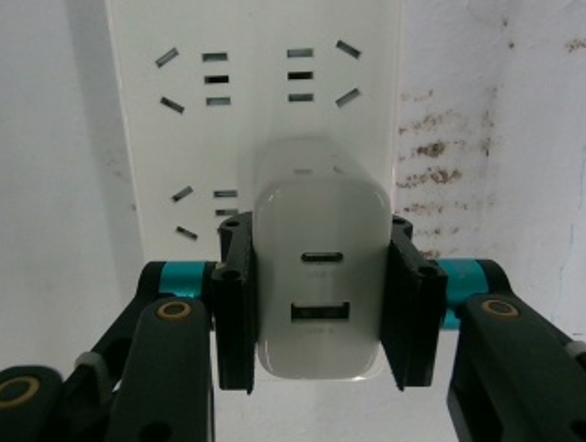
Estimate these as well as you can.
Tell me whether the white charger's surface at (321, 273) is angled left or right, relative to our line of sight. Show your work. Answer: Normal (right, down, forward): (0.09, 0.30, -0.95)
Result: Right.
